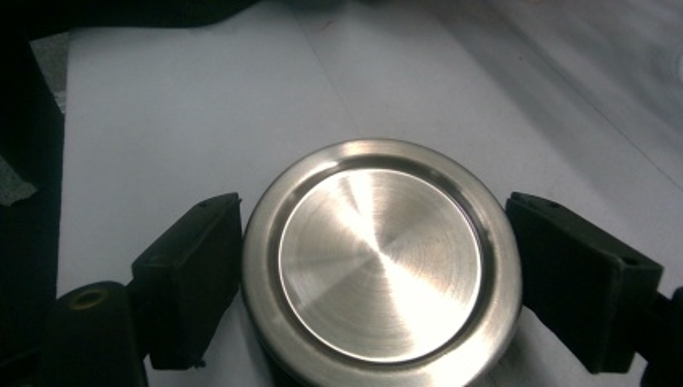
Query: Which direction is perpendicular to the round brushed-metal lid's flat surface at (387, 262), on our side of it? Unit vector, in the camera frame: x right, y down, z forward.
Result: x=-0.03, y=-0.50, z=-0.86
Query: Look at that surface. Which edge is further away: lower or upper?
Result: Upper
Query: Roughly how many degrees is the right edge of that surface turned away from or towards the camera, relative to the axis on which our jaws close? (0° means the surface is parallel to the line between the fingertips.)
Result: Towards by 2 degrees
